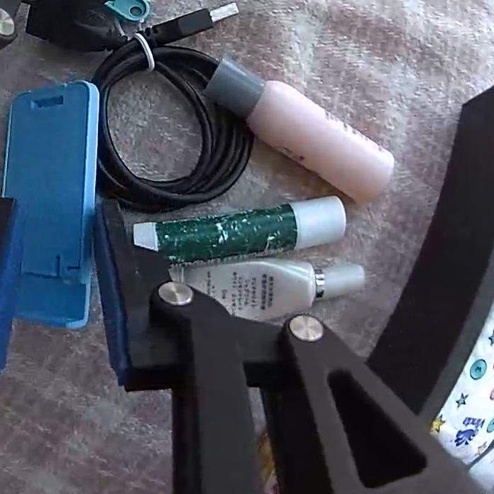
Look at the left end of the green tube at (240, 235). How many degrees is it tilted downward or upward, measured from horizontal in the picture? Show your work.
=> Ends: left (134, 245); right (345, 217)
Result: 8 degrees downward
